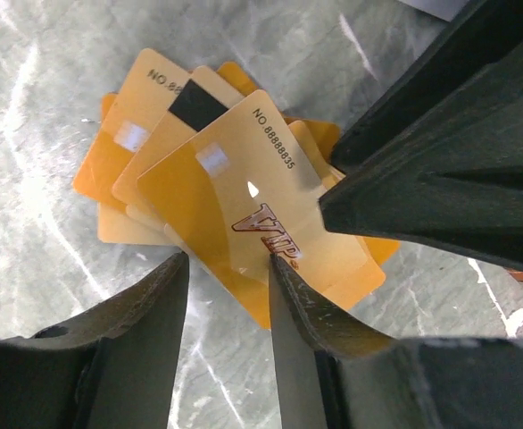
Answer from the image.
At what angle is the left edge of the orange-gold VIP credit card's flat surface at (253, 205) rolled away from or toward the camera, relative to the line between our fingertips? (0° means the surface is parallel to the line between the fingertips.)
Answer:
Toward by 12°
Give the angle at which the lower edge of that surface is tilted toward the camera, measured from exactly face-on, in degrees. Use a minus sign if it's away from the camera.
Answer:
-20
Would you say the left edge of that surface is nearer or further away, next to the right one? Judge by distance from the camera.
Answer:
Nearer
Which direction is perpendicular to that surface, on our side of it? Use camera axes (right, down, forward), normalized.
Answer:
[0.24, 0.35, -0.91]
